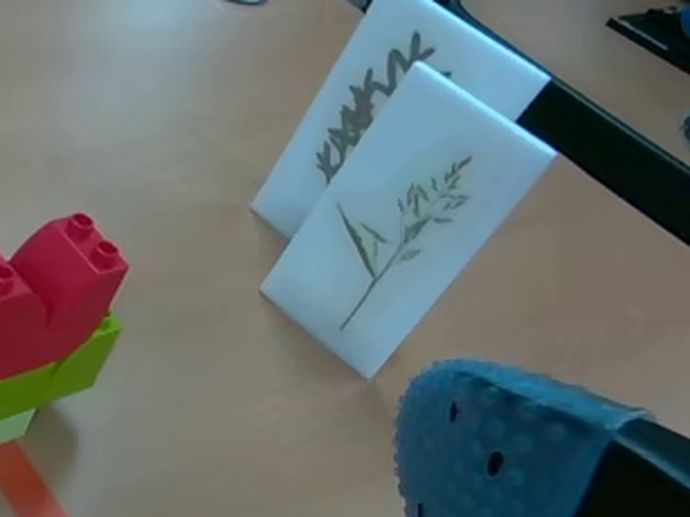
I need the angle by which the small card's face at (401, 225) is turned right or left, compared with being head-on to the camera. 24° left
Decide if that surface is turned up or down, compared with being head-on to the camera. down
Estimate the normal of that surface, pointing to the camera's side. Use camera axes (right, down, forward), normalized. (-0.44, 0.27, -0.86)
